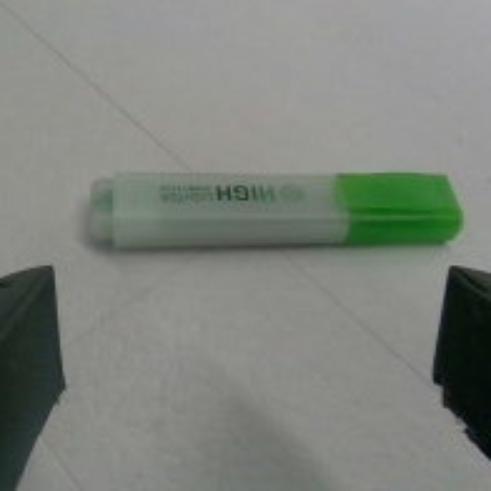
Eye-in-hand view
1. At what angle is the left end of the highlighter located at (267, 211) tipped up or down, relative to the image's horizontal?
0 degrees
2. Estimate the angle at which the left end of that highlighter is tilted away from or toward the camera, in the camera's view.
toward by 14 degrees
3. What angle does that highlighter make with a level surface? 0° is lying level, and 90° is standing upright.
0 degrees
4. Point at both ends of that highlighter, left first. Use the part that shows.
(85, 213) and (462, 210)
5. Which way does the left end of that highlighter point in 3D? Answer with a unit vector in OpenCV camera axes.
x=-0.98, y=0.01, z=-0.18
